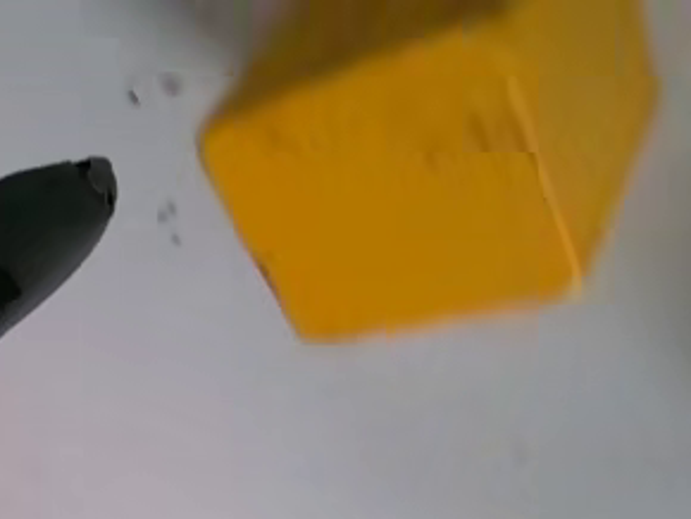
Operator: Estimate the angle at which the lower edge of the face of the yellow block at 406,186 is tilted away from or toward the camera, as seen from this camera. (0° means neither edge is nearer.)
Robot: 32 deg away
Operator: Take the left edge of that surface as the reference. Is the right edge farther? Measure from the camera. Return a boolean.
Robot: false
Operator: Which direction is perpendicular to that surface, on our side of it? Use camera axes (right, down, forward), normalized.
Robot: (-0.33, 0.56, -0.76)
